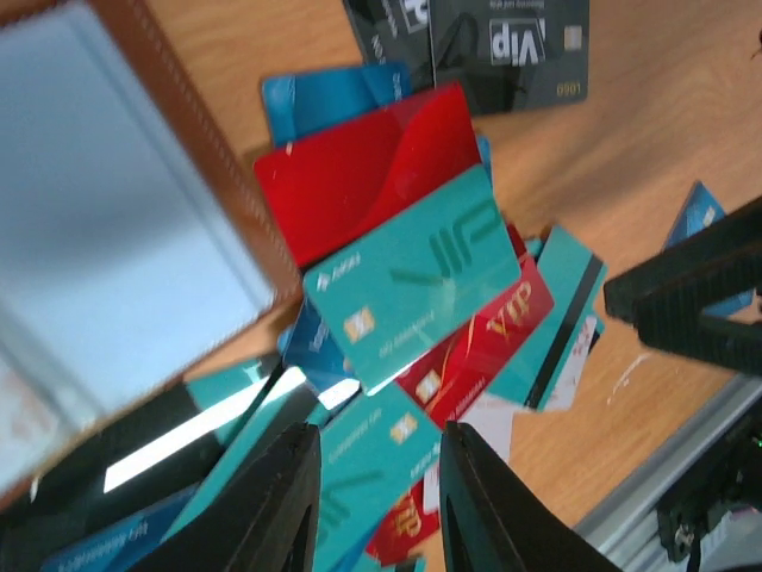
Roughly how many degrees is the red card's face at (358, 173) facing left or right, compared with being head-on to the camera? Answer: Right by 24 degrees
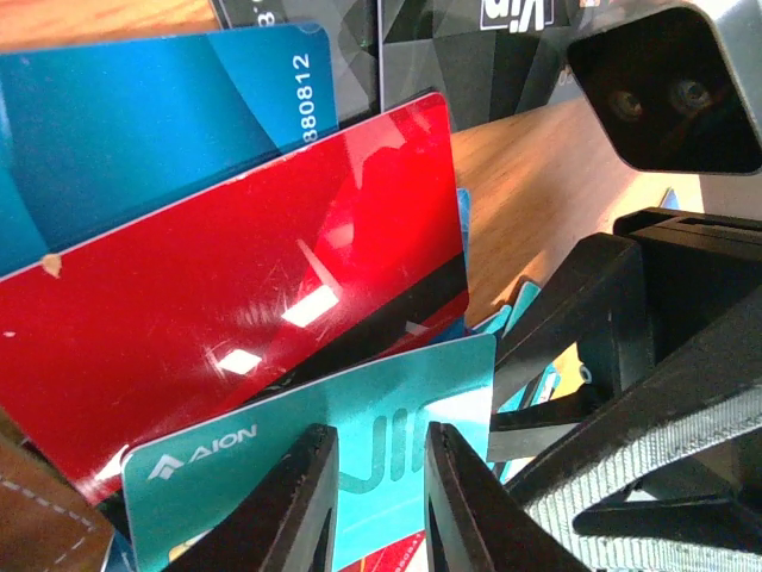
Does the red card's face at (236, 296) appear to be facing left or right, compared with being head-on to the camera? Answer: Right
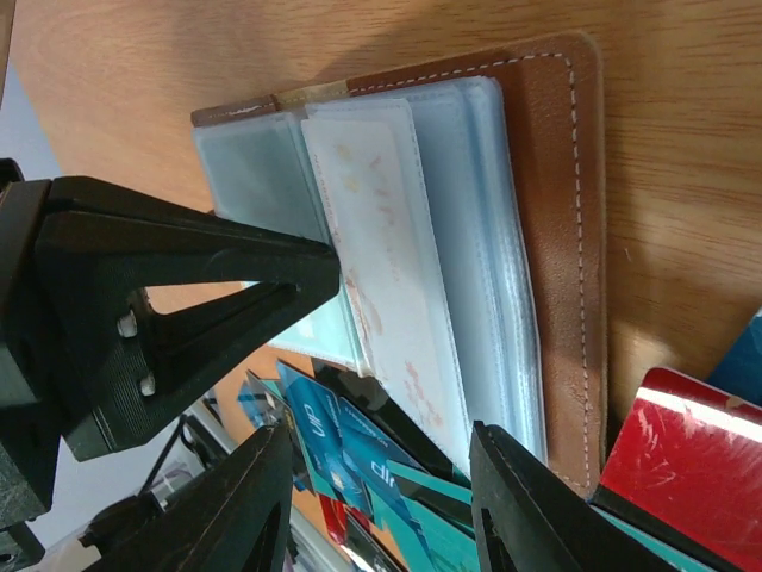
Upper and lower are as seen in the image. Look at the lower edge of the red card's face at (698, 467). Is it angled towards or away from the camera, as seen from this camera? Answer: Away
